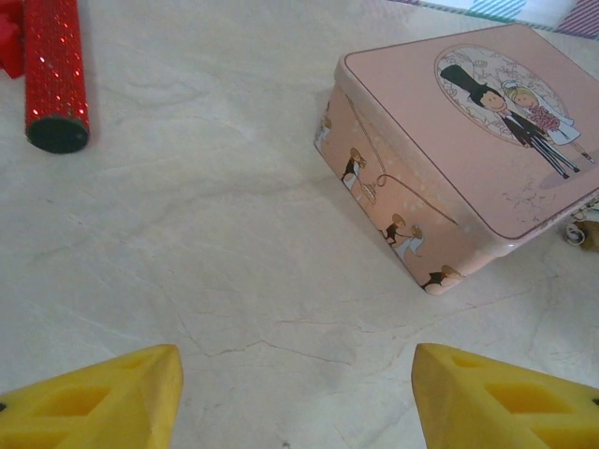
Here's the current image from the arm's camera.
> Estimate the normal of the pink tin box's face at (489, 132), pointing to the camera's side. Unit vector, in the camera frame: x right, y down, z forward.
[0.22, -0.51, -0.83]
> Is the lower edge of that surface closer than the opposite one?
yes
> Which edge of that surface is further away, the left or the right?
the right edge
